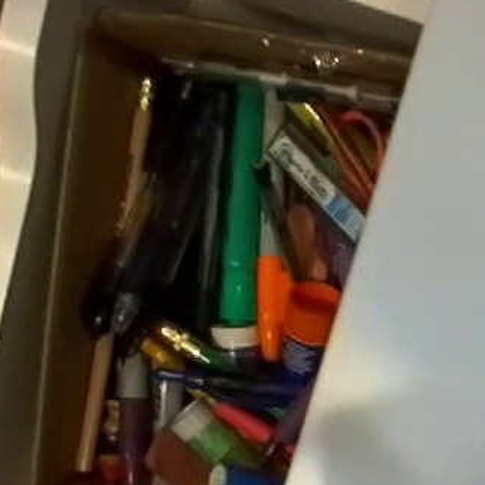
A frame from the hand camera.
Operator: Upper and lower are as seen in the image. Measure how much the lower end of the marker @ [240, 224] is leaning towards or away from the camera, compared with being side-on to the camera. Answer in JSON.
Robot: {"direction": "away", "degrees": 1}
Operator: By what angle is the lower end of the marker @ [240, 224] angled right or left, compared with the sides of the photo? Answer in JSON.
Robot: {"direction": "left", "degrees": 2}
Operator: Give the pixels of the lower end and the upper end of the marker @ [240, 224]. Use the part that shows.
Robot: [235, 357] and [245, 85]
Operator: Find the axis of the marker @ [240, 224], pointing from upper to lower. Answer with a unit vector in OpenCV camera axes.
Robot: [-0.06, 1.00, 0.04]
